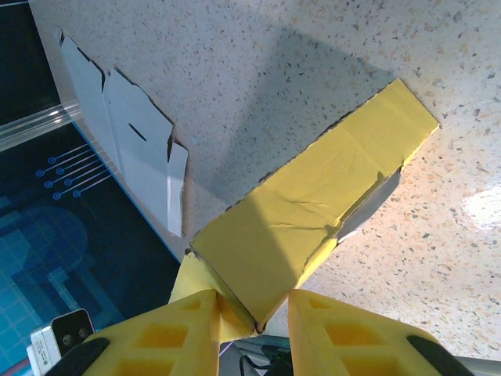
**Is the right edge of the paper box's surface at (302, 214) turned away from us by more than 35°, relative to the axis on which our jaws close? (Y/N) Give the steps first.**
Normal (right, down, forward): [0.30, -0.38, -0.87]
Line between the fingertips: [1.00, -0.01, -0.01]
Result: N

